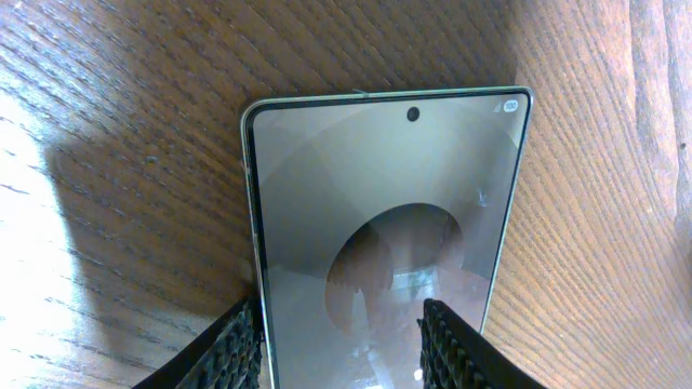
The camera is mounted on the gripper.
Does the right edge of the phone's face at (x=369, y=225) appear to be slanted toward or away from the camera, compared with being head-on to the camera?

away

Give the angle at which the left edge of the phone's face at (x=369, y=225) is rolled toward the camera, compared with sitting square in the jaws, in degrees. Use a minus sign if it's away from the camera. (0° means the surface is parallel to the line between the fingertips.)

20

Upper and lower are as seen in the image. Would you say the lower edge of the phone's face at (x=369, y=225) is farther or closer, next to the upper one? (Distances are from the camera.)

farther

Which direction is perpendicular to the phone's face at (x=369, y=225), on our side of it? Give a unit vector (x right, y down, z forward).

[0.33, 0.40, -0.85]

